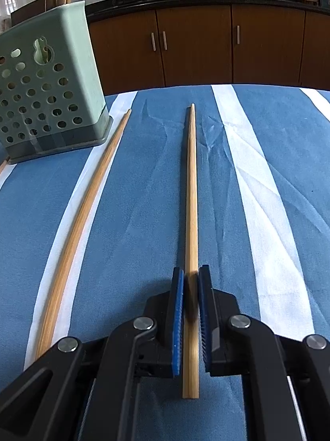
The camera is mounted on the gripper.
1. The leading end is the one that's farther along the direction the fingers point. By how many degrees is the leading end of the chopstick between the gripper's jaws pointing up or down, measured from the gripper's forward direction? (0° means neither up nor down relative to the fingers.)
up by 35 deg
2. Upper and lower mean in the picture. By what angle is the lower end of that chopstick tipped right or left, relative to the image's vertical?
0 deg
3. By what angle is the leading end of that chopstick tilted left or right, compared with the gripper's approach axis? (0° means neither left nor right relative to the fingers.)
0 deg
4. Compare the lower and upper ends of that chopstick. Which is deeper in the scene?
the upper end
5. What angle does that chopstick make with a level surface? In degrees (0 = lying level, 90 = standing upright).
0 deg
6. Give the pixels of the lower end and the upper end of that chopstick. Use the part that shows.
190,398 and 192,103
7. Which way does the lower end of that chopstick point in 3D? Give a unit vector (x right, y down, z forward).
(-0.07, 0.78, -0.62)
